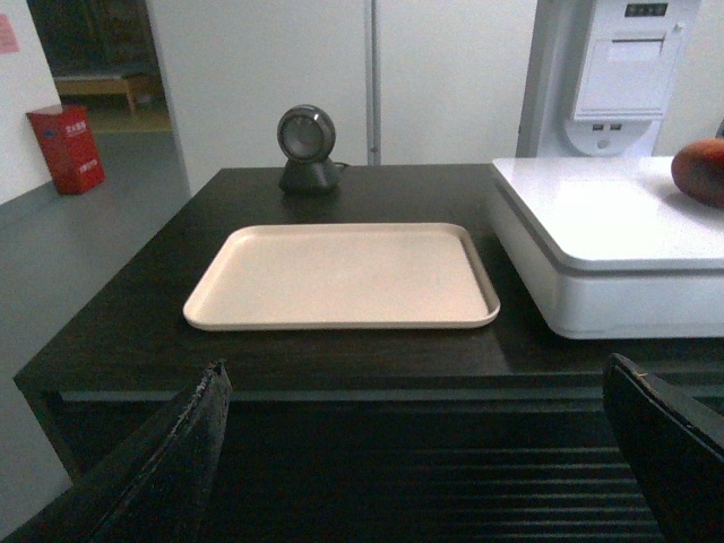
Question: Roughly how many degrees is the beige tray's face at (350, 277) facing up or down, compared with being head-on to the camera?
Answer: 60° up

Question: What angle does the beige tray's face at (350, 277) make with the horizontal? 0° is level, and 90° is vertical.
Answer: 0°

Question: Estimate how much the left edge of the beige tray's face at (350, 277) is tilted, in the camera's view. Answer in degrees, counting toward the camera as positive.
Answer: -6

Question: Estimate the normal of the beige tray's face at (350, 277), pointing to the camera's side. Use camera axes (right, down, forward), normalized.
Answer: (-0.04, -0.87, -0.48)

